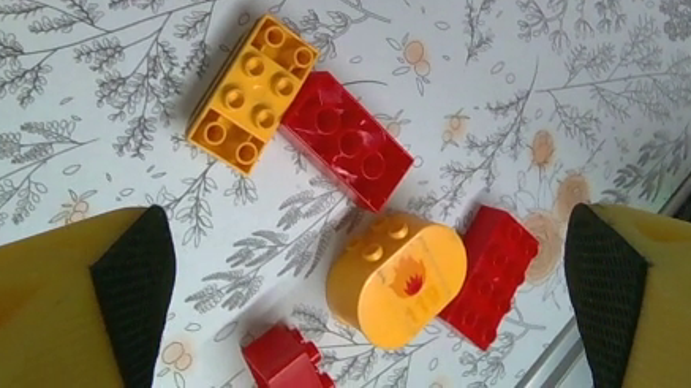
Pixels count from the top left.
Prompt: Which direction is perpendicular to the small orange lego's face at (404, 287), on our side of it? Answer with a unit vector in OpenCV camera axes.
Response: x=0.46, y=0.15, z=-0.88

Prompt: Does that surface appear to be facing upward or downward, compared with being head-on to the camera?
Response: Downward

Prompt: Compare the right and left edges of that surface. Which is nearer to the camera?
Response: The left edge

